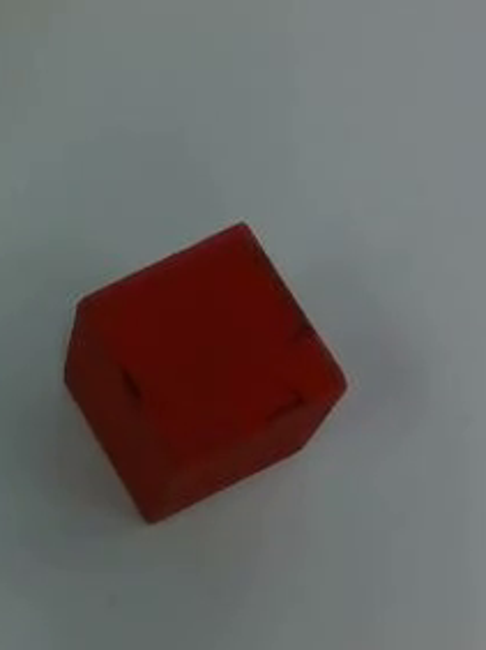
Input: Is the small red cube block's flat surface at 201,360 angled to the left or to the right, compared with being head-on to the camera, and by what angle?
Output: Right by 10 degrees
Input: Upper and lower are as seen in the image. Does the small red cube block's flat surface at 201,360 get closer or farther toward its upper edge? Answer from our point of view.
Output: Farther
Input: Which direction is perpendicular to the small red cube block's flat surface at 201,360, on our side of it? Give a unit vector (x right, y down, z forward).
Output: [0.19, -0.39, -0.90]
